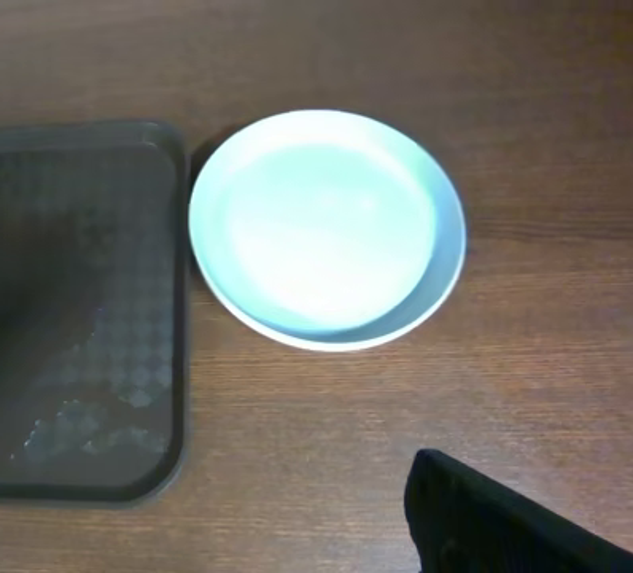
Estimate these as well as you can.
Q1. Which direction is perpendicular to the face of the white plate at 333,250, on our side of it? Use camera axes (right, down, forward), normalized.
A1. (0.14, -0.38, -0.91)

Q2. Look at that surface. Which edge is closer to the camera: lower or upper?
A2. Lower.

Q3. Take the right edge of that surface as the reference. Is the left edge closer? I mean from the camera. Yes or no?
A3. Yes.

